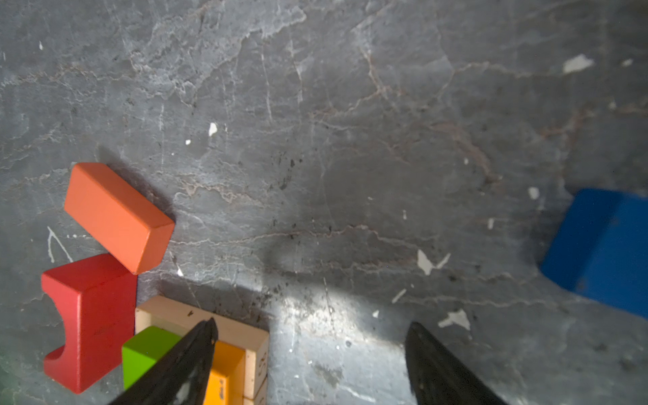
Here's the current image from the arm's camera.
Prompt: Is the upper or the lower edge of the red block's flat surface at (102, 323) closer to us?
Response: Upper.

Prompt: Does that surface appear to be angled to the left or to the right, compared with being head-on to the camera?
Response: Right.

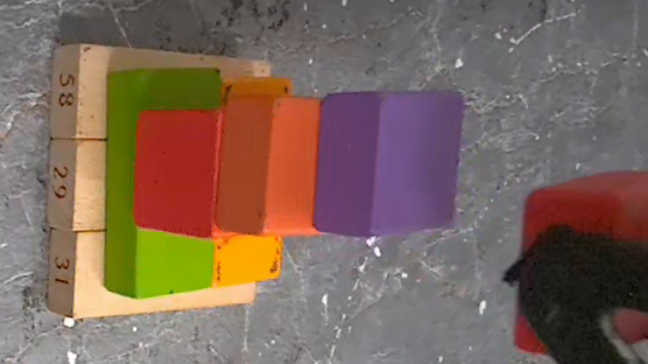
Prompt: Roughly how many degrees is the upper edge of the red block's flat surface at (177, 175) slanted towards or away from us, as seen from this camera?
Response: 2° towards.

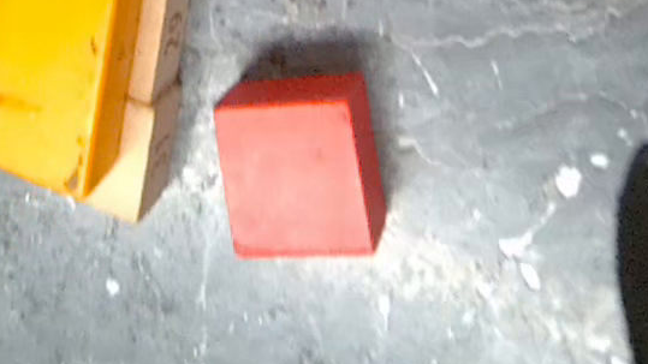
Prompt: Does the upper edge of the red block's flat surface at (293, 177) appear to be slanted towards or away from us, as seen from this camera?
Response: Towards.

